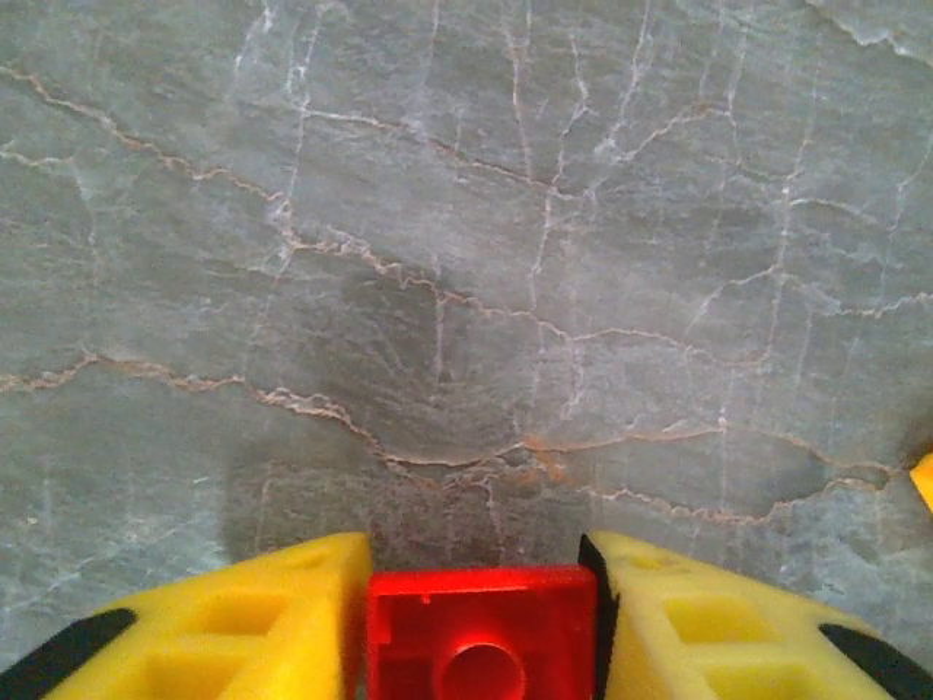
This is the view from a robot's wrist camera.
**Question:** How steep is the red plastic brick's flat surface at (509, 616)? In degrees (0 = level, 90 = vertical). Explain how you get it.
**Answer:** Normal (right, down, forward): [0.10, 0.07, -0.99]
Up: [0.14, 0.04, -0.99]
Result: 3 degrees

